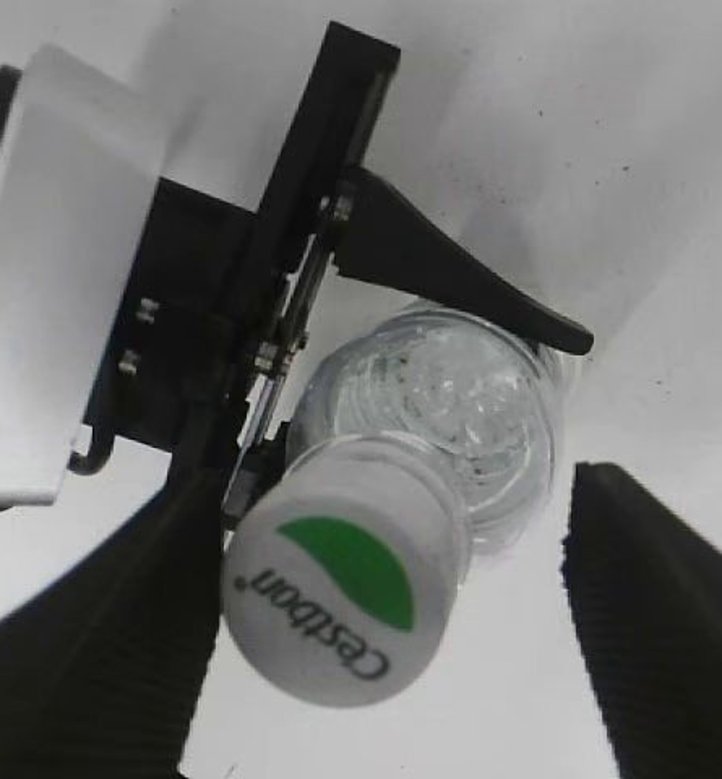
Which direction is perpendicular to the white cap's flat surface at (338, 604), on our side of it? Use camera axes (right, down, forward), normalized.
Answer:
x=-0.25, y=0.17, z=-0.95
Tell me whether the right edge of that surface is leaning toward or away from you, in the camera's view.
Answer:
toward
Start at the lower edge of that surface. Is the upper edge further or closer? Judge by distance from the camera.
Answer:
closer
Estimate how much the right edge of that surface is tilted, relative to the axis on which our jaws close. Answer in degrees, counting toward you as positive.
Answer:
13
